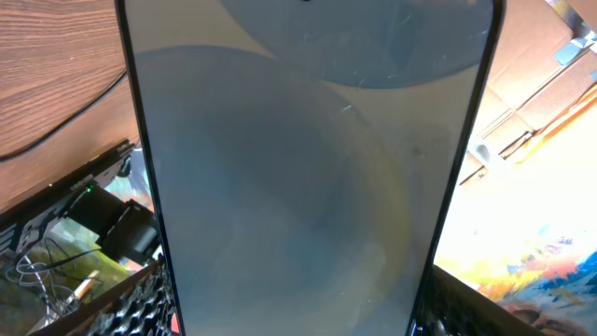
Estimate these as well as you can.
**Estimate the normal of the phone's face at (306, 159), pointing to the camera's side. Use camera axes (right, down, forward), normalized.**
x=-0.04, y=0.38, z=-0.92

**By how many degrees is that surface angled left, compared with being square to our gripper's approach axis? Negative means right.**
2

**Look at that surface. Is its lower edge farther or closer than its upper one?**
Farther

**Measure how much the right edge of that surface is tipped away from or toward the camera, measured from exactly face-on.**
Toward the camera by 1°

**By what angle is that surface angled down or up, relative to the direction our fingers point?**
Up by 4°

